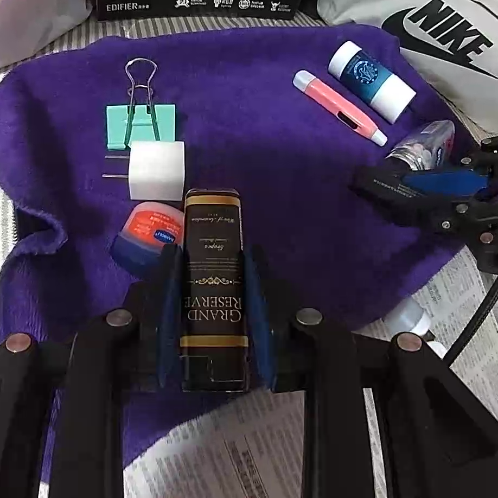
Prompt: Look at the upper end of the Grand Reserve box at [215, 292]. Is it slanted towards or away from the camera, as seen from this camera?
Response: away

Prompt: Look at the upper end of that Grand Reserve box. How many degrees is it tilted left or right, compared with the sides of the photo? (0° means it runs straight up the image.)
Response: left by 1°

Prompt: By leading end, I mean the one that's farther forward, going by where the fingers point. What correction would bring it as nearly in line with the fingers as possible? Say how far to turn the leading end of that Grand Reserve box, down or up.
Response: turn it down by 40°

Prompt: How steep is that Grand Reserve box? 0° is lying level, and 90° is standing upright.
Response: 1°

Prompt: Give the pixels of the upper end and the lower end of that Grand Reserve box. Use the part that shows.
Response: [214, 189] and [216, 393]

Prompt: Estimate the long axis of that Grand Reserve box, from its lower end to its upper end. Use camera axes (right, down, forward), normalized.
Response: (-0.06, -0.93, 0.35)

